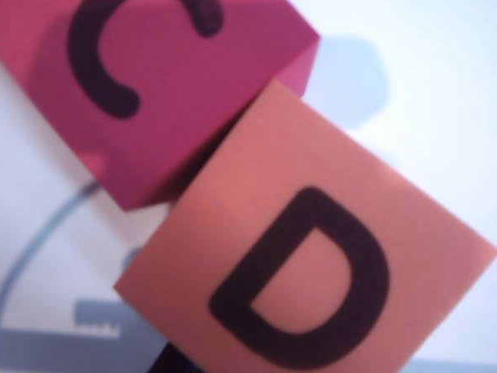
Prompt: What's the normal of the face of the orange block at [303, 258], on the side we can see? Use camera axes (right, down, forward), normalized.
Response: (-0.11, 0.03, -0.99)

